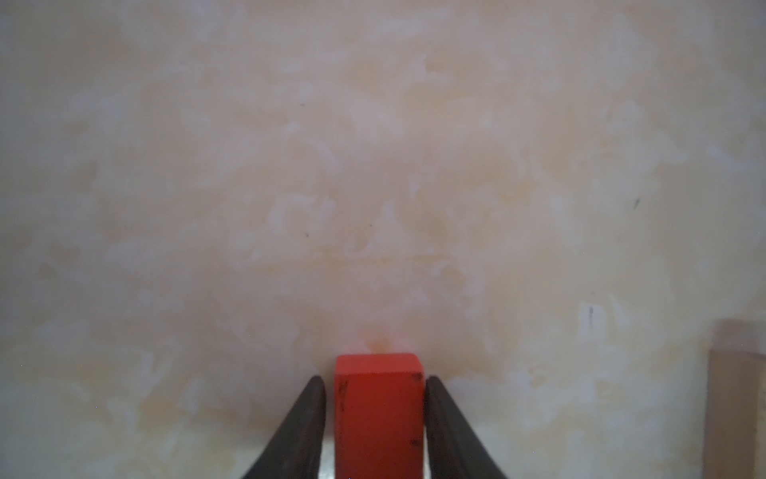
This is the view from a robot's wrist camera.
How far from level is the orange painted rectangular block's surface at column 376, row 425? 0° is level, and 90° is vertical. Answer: 1°.
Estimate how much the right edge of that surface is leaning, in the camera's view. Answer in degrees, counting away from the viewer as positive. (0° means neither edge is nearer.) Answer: 4
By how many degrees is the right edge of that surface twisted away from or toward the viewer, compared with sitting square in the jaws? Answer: 3° away from the viewer.
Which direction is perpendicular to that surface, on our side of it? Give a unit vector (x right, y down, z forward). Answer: (0.09, -0.01, -1.00)
